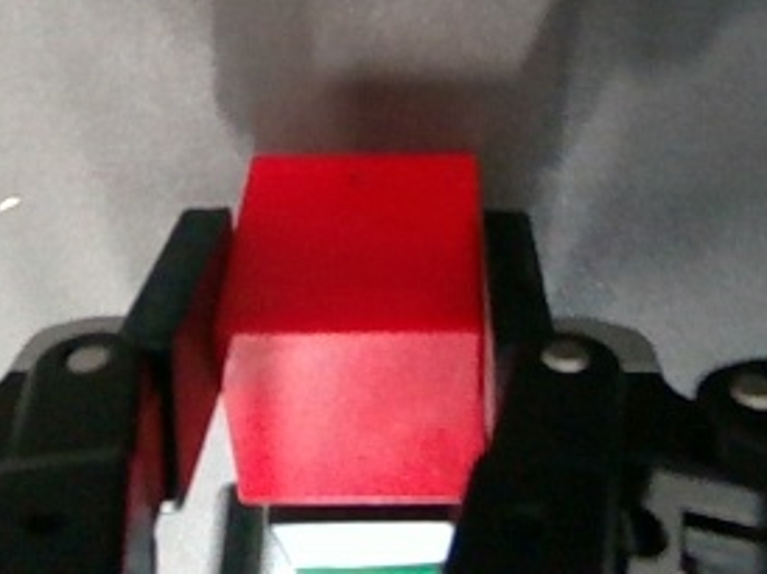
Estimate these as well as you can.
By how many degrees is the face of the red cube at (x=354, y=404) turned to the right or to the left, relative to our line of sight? Left by 6 deg
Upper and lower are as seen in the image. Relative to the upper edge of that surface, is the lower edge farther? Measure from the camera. Yes
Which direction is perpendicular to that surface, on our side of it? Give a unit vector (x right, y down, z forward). x=-0.04, y=0.70, z=-0.71
